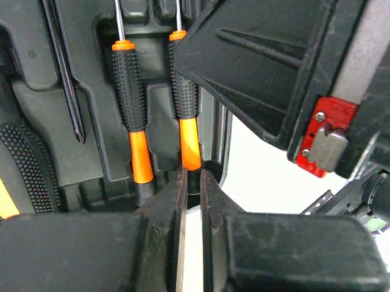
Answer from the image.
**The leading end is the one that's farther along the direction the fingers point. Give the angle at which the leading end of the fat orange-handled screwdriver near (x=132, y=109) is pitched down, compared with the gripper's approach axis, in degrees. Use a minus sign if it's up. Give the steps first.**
Ends: upper (x=116, y=0); lower (x=148, y=203)
Axis, lower to upper (right, down, forward): (-0.05, -0.91, -0.40)
Fingers: (0.00, -0.77, 0.64)
Result: -64

